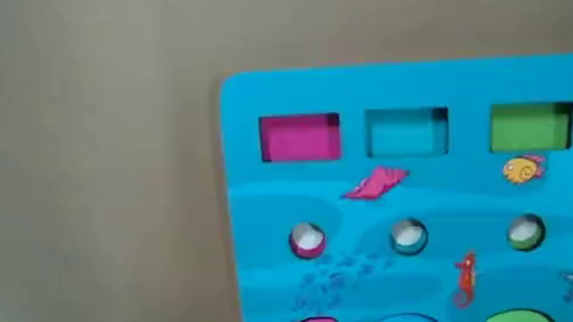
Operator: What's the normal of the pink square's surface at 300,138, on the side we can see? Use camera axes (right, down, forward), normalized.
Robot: [-0.14, 0.04, -0.99]
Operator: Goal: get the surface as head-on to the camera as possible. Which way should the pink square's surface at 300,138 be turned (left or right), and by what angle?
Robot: Turn it right by 6 degrees
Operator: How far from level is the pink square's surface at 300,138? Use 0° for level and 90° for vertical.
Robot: 3 degrees
